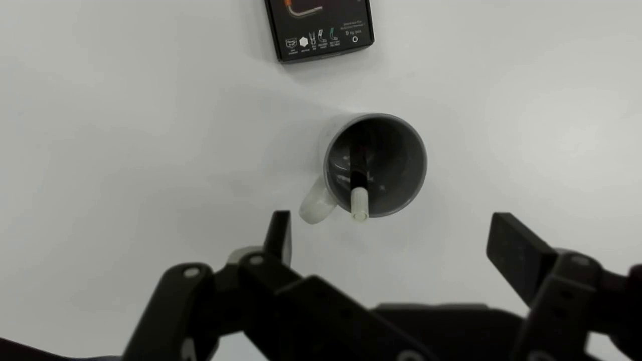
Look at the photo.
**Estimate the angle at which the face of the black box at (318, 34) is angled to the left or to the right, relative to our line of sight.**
5 deg to the right

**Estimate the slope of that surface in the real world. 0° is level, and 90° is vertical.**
1 deg

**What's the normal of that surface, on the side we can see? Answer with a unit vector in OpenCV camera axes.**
(0.10, 0.25, -0.96)

